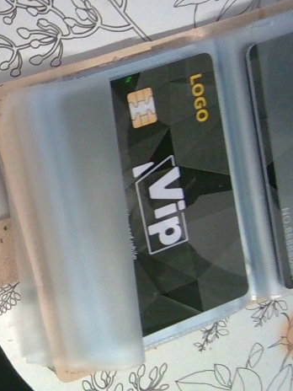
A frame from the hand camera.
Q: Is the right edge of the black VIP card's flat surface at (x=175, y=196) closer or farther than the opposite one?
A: Farther
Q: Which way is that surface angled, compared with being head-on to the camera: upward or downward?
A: Down
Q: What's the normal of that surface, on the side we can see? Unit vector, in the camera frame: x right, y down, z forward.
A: x=0.65, y=0.14, z=-0.75
